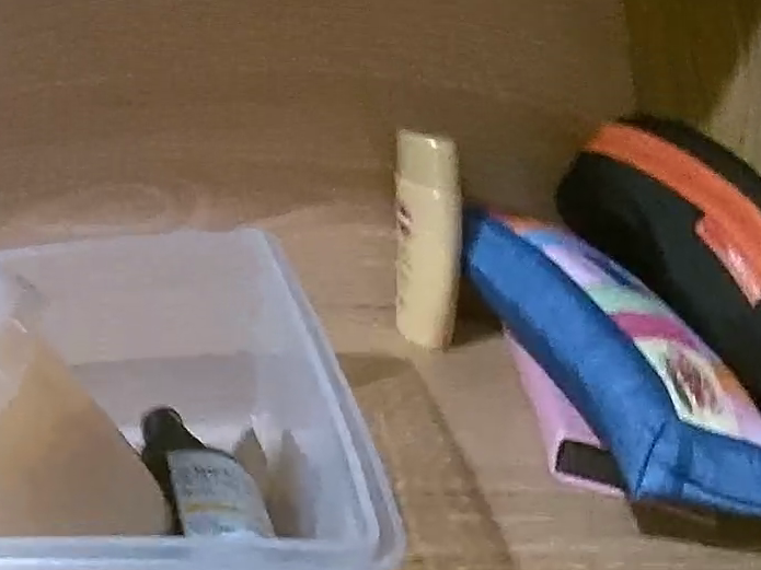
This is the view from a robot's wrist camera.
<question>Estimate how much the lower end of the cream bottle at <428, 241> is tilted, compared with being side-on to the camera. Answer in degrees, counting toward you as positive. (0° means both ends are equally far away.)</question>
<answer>-18</answer>
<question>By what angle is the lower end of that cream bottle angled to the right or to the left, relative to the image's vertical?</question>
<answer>1 degree to the left.</answer>
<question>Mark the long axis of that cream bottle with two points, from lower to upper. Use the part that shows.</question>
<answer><421, 350> and <426, 132></answer>
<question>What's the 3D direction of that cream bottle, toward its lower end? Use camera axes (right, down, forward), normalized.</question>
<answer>[-0.08, 0.93, 0.36]</answer>
